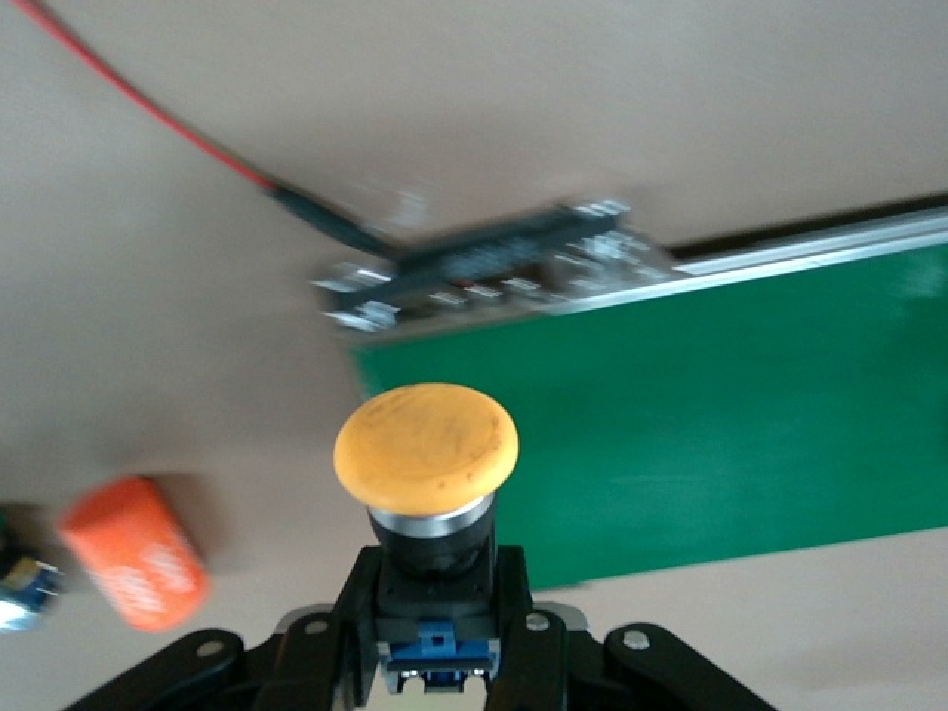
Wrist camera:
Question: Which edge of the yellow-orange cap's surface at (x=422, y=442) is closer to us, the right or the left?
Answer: the right edge

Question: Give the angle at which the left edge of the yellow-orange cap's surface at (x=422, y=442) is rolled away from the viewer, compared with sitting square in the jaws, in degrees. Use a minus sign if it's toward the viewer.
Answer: 3

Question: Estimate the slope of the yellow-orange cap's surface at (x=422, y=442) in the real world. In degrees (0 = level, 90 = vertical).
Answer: 81 deg

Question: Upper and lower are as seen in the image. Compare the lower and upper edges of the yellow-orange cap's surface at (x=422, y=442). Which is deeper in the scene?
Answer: the upper edge

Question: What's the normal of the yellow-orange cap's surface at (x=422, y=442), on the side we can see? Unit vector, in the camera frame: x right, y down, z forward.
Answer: (-0.08, -0.80, -0.60)

